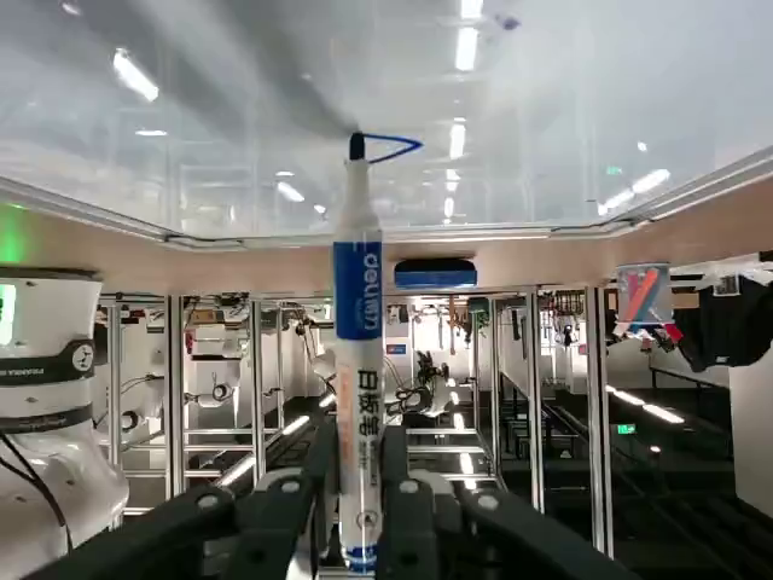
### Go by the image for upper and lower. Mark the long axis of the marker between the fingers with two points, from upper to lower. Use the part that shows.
(359, 133) and (359, 572)

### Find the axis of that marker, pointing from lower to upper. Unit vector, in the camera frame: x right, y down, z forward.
(0.01, -0.99, -0.15)

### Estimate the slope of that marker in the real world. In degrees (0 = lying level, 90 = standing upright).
80°

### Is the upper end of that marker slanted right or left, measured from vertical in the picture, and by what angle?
0°

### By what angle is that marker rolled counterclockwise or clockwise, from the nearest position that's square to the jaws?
clockwise by 1°

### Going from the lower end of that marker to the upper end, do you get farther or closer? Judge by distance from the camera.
closer

